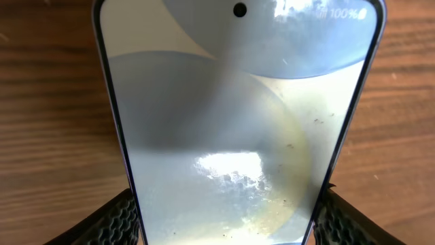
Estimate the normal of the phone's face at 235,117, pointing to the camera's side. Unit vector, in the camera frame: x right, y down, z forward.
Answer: [-0.01, 0.45, -0.89]
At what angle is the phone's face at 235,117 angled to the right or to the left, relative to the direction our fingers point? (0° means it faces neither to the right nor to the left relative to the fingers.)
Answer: 0 degrees.
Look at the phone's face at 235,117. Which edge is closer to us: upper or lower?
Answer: The upper edge.
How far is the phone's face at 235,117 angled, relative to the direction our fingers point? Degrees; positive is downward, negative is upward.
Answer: 1
